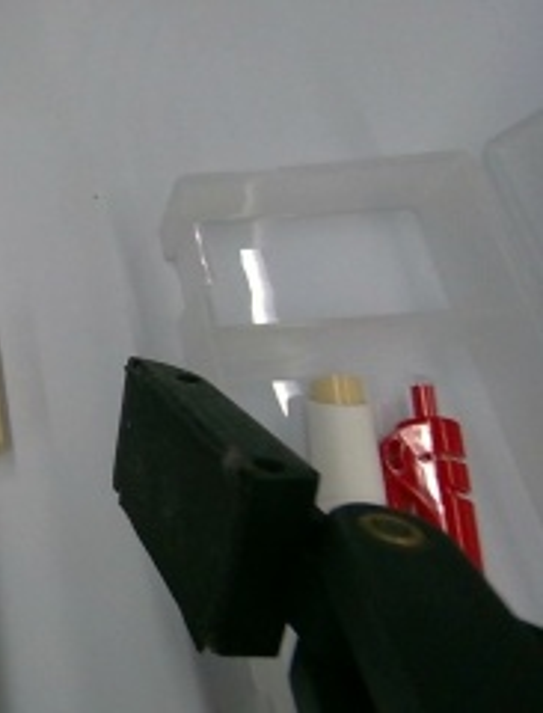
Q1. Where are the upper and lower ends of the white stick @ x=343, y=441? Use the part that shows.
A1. x=329, y=377 and x=358, y=508

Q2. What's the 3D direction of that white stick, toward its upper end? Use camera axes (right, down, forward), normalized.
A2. [-0.17, -0.97, 0.19]

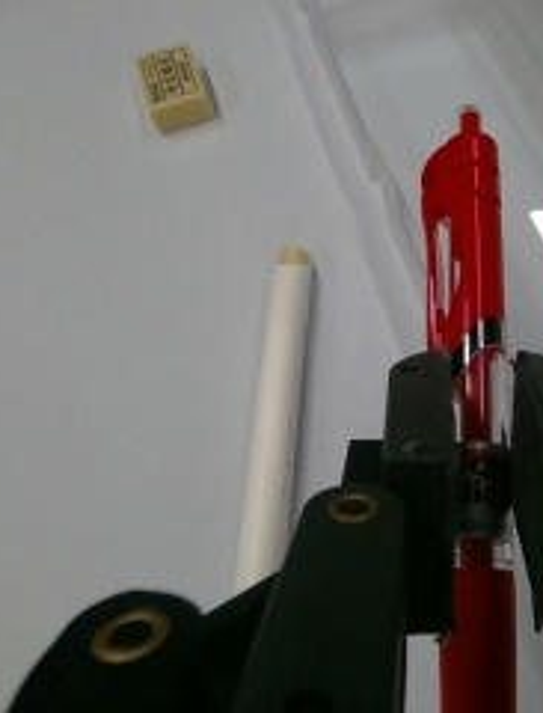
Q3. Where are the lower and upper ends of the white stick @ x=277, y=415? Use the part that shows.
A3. x=258, y=593 and x=296, y=247

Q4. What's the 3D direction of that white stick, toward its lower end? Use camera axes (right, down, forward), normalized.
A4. [-0.11, 0.90, -0.43]

